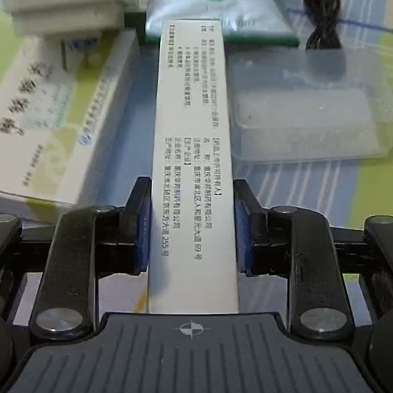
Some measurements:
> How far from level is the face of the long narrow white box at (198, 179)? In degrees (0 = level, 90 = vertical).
3 deg.
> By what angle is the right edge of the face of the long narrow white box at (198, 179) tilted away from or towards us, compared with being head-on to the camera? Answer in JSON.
{"direction": "towards", "degrees": 1}
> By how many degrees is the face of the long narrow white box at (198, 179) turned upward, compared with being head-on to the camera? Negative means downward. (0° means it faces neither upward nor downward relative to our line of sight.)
30
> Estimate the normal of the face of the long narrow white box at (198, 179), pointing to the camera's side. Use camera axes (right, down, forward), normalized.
(-0.03, -0.46, -0.89)
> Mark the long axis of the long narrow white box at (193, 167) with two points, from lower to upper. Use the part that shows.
(195, 314) and (191, 20)
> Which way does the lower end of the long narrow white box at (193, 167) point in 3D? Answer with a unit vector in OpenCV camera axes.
(0.02, 0.89, -0.46)
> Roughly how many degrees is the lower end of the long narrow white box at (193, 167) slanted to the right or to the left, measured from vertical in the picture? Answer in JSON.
{"direction": "right", "degrees": 1}
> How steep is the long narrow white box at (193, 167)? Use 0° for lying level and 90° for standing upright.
1 deg.
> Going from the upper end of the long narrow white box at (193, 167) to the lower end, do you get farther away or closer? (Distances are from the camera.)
Closer.
